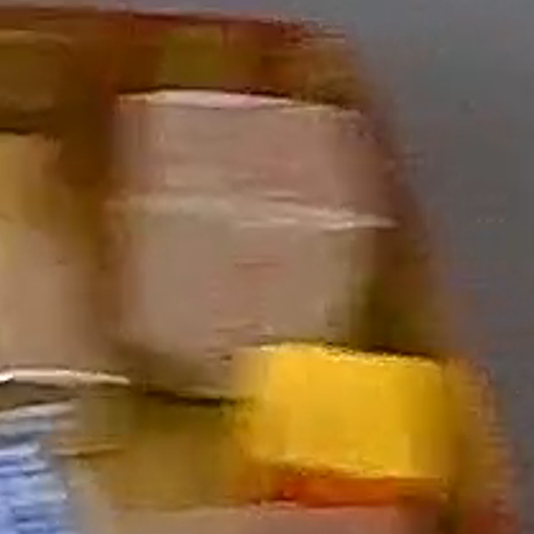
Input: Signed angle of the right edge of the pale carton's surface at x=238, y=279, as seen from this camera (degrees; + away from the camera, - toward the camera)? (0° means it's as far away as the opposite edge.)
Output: 0
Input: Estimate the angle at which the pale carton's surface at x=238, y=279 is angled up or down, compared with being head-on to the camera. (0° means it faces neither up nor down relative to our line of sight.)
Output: 28° down
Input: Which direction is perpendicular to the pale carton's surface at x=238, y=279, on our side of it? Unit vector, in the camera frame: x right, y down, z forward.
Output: (0.02, 0.46, -0.89)
